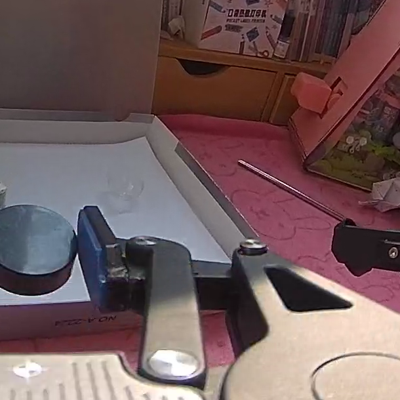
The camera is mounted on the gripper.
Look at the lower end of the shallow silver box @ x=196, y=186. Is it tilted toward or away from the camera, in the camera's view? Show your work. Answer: Ends: lower x=242, y=250; upper x=147, y=122
Axis, upper to lower (right, down, forward): [0.47, 0.63, -0.62]
Result: Toward
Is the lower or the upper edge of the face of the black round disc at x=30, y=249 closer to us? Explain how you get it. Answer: Normal (right, down, forward): [0.28, -0.73, -0.62]
Result: Lower
